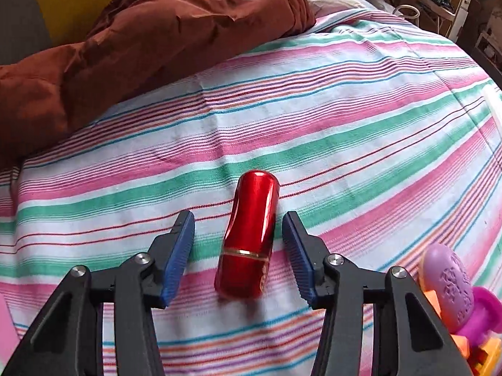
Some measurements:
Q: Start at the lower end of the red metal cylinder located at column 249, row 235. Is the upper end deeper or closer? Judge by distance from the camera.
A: deeper
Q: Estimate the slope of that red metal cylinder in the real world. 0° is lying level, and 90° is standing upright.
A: 2°
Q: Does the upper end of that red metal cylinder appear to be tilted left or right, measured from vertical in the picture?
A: right
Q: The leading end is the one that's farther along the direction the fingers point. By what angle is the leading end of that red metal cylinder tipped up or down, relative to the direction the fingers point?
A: up by 42°
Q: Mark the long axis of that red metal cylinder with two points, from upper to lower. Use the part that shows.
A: column 261, row 170 and column 236, row 300
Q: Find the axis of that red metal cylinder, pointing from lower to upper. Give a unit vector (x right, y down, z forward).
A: (0.17, -0.89, 0.42)
